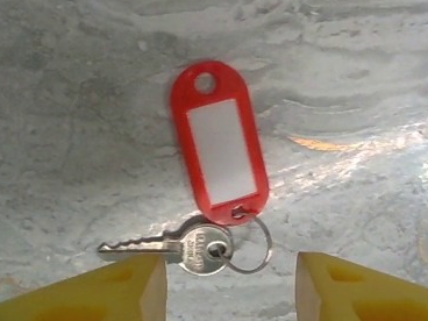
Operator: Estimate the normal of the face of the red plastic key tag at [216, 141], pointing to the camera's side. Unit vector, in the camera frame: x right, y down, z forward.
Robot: (0.14, 0.31, -0.94)
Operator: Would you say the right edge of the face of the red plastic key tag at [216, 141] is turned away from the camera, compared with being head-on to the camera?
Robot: yes
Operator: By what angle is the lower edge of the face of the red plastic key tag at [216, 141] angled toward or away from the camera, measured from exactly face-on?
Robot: 16° away
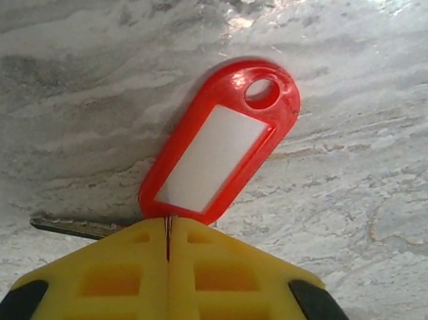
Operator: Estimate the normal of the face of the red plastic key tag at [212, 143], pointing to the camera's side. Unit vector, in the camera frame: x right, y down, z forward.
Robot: (0.21, 0.70, -0.68)
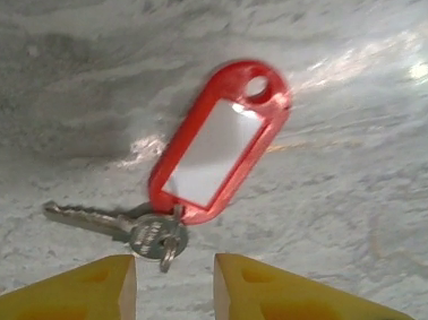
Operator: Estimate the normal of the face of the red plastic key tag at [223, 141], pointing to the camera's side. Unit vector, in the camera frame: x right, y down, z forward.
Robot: (0.21, 0.52, -0.83)
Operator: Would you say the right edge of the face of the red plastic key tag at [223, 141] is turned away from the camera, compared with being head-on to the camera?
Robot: yes
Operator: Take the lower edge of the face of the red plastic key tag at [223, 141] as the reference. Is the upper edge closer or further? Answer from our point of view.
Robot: closer
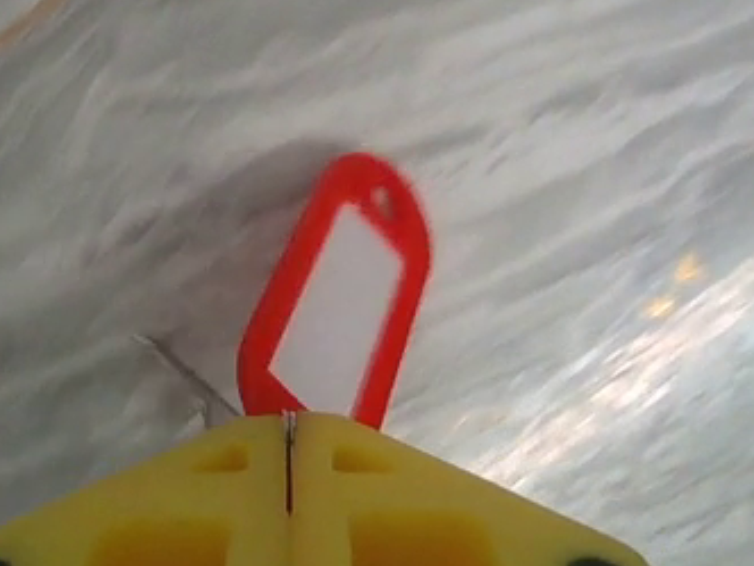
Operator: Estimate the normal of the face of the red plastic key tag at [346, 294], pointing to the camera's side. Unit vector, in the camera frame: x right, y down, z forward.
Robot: (0.56, -0.06, -0.82)
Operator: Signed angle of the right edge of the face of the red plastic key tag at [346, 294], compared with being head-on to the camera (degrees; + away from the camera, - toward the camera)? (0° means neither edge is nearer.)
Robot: 32
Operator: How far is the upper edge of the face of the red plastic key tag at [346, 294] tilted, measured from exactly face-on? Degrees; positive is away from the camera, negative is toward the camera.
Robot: 3
